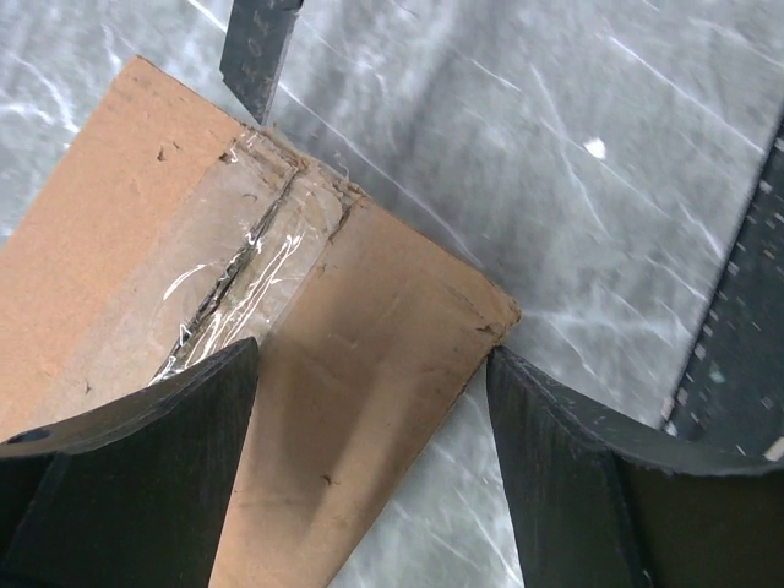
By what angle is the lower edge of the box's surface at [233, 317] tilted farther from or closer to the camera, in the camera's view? Closer to the camera by 2 degrees
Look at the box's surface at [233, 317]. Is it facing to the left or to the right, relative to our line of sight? To the left
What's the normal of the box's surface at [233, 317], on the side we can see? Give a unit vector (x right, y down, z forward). (-0.18, -0.08, -0.98)
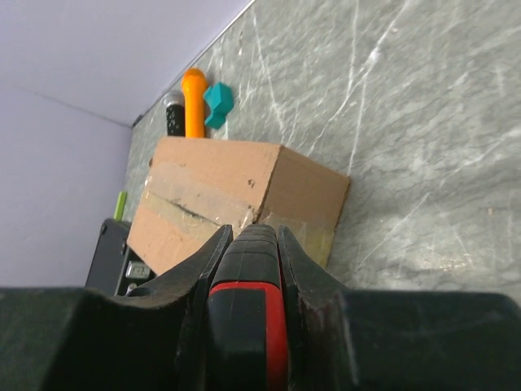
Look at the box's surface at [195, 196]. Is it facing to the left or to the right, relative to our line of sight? To the left
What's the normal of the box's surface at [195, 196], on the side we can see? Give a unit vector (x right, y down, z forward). (-0.74, -0.24, -0.63)
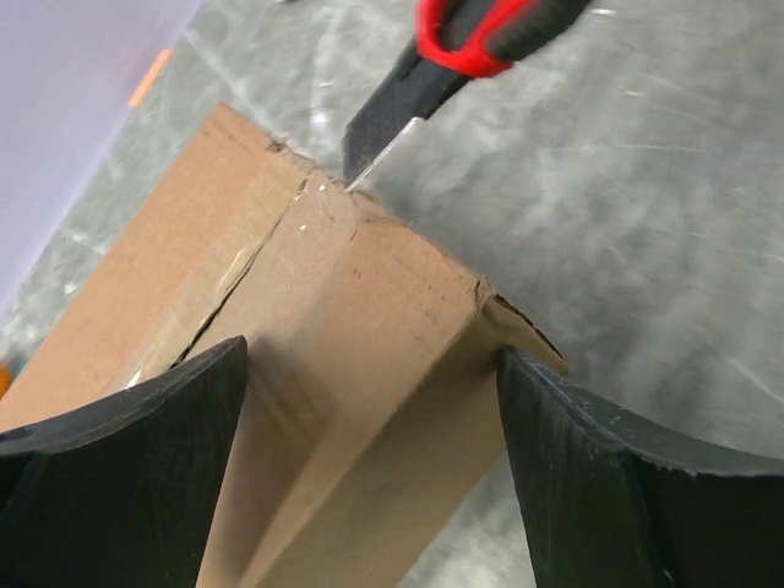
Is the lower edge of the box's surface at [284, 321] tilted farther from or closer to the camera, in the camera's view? Closer to the camera
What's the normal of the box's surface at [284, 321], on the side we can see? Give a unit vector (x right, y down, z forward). (-0.48, -0.31, -0.83)
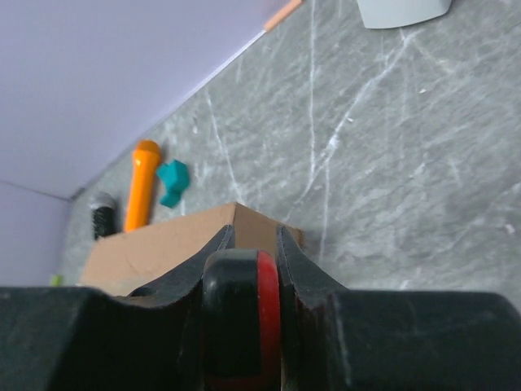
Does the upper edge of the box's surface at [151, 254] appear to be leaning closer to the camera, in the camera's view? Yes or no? No
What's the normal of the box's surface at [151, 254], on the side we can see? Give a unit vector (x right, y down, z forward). (-0.65, -0.34, -0.68)
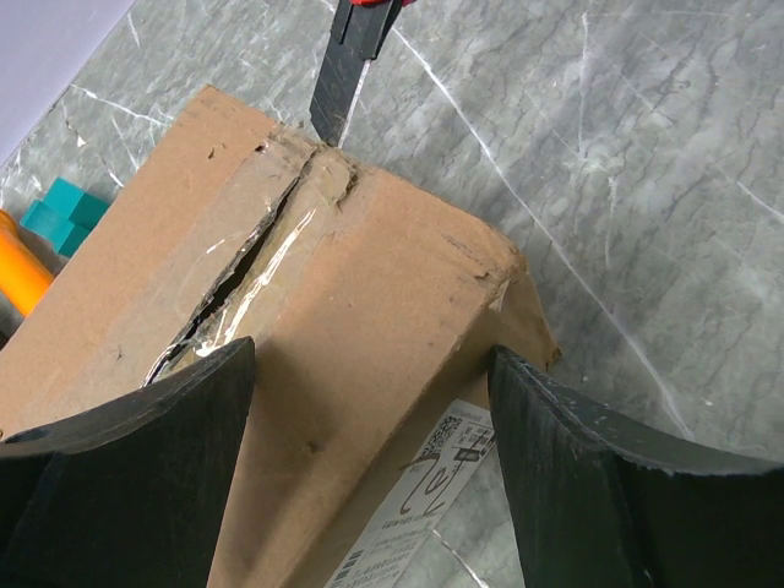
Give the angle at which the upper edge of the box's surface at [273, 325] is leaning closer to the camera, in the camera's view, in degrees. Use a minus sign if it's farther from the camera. -19
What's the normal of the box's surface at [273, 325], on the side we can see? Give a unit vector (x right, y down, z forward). (-0.37, -0.33, -0.87)
